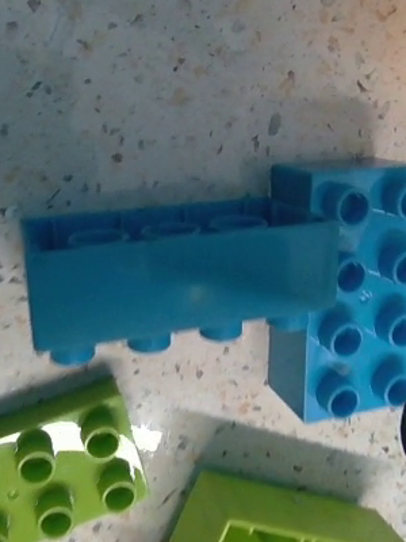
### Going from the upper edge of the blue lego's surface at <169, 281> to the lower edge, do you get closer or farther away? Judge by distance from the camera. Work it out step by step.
Normal (right, down, forward): x=0.35, y=0.28, z=-0.90
Result: farther away

